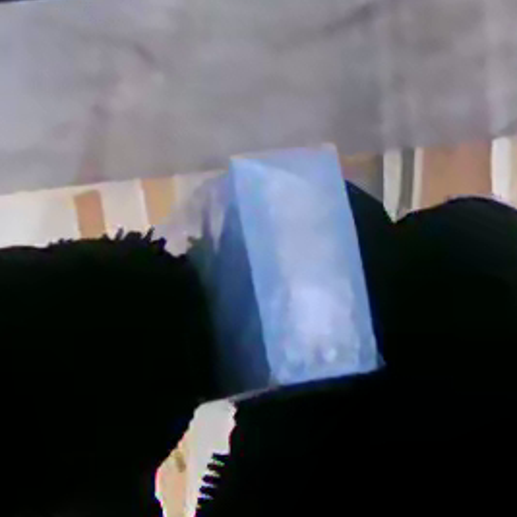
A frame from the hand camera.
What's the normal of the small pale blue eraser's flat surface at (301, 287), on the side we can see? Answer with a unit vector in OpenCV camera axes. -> [0.22, -0.27, -0.94]
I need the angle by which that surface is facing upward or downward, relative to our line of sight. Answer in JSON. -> {"direction": "up", "degrees": 15}
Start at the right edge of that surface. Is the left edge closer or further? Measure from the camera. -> Closer
